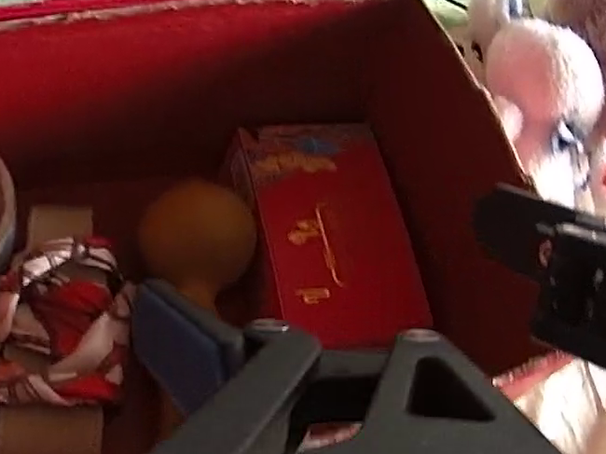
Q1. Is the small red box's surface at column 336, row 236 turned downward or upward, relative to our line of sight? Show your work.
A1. Normal (right, down, forward): x=0.31, y=-0.53, z=-0.79
Result: Upward.

